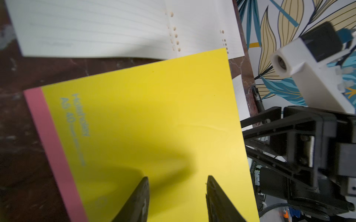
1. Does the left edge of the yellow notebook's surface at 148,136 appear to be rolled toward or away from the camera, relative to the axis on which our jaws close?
Toward the camera.
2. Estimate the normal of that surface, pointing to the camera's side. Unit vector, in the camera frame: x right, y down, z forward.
[0.27, 0.03, -0.96]
